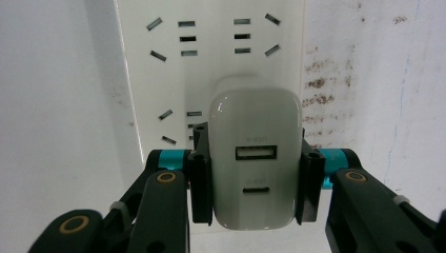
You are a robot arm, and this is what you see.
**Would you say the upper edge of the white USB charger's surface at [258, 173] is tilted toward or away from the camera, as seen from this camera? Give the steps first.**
Normal (right, down, forward): (0.03, 0.28, -0.96)
Result: toward the camera

